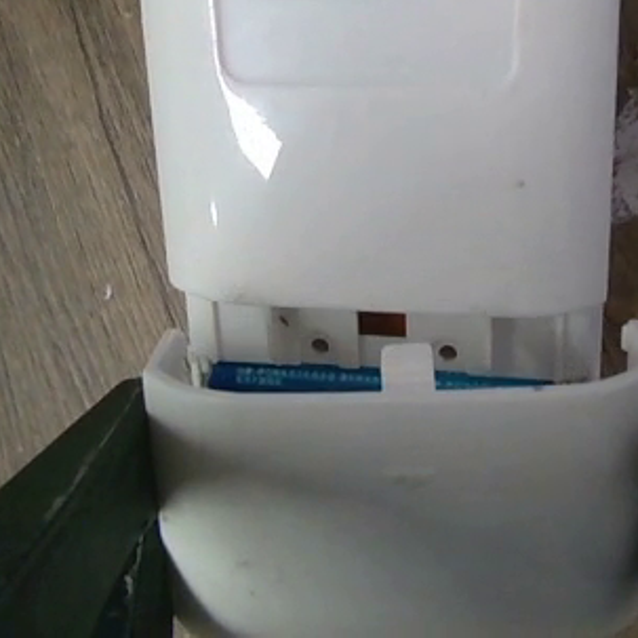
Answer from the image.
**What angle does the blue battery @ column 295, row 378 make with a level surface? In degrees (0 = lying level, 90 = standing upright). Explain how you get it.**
Ends: right column 380, row 380; left column 207, row 376
Axis, left to right (right, down, forward): (0.98, 0.03, -0.22)
Up: (-0.33, 0.12, -0.94)
Result: 7°.

